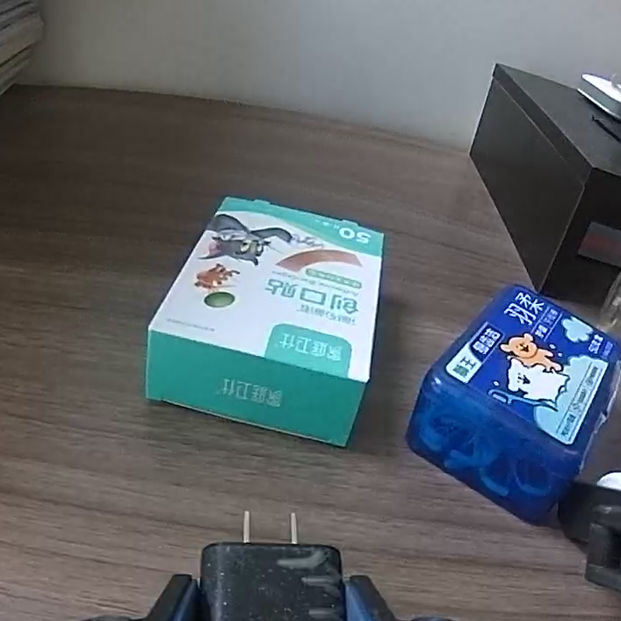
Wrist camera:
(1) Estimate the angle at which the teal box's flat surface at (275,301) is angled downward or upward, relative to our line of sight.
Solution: 54° up
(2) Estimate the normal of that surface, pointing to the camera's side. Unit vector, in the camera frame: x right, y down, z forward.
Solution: (0.19, -0.79, -0.58)
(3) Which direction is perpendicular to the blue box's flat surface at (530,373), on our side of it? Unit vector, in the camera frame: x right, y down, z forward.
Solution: (0.18, -0.80, -0.58)
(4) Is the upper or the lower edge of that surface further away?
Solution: upper
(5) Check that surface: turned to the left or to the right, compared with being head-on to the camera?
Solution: right
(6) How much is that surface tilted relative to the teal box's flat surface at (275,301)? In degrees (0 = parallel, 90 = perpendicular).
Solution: 1°
